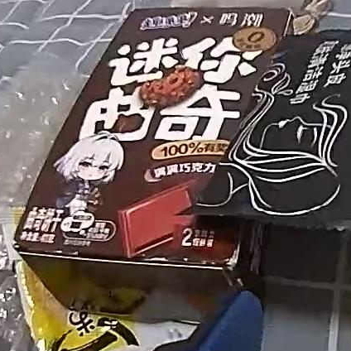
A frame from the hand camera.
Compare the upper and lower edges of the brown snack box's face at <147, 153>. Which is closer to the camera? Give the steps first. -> Normal (right, down, forward): (-0.26, -0.65, -0.71)
Result: lower
